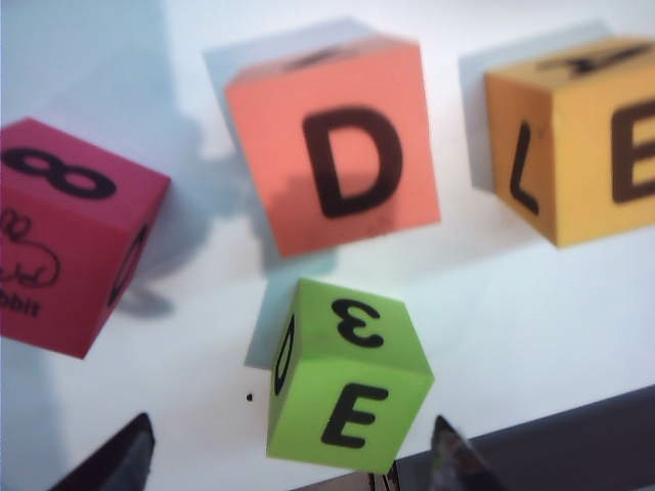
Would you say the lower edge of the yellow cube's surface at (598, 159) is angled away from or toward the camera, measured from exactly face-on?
away
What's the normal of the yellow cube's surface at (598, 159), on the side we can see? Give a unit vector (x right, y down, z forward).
(0.07, 0.45, -0.89)
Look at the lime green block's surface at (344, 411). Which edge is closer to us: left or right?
left
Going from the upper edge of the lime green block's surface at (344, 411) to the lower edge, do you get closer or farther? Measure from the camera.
farther
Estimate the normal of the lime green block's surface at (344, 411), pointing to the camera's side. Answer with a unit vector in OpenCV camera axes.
(0.07, 0.44, -0.90)
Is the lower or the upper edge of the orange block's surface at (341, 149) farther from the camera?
lower
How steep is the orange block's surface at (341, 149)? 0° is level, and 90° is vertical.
0°
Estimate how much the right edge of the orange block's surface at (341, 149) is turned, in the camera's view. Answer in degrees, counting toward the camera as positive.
-6
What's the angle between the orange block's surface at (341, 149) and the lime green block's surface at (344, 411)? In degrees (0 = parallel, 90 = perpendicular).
0°
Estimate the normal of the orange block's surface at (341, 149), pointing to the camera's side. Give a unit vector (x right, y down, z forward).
(0.07, 0.44, -0.89)
